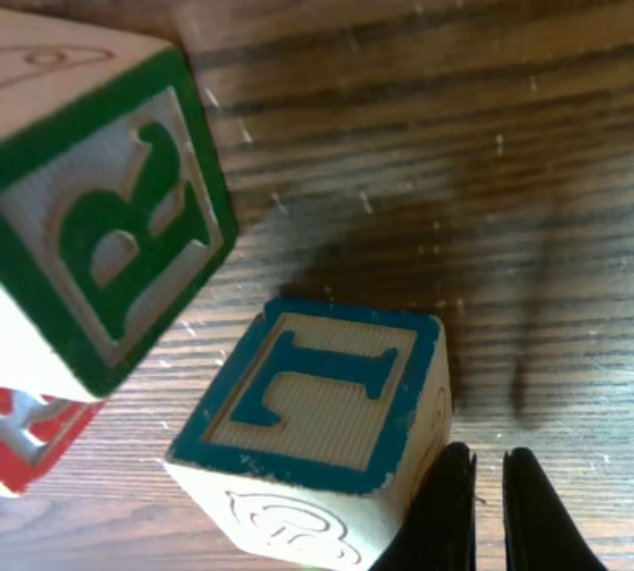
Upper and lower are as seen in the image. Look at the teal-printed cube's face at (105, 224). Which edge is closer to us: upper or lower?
upper
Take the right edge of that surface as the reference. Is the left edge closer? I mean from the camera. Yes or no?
yes
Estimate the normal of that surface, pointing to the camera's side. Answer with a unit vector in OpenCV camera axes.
[0.92, 0.18, -0.36]
